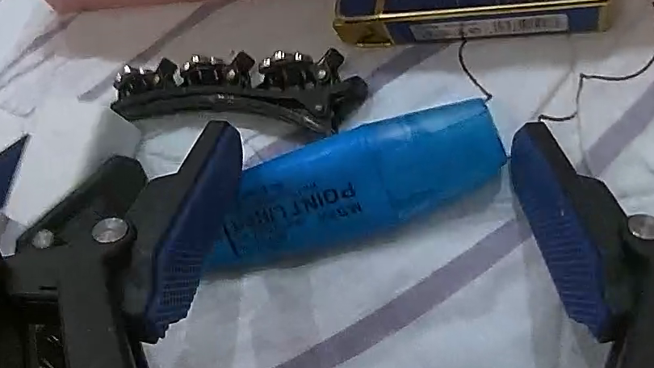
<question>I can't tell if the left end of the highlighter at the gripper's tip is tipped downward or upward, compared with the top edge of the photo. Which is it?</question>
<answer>downward</answer>
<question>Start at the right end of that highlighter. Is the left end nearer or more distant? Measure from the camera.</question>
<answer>more distant</answer>
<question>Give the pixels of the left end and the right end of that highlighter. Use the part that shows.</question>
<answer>(195, 245) and (494, 123)</answer>
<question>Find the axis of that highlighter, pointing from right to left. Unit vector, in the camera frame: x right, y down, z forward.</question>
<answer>(-0.88, 0.37, 0.29)</answer>
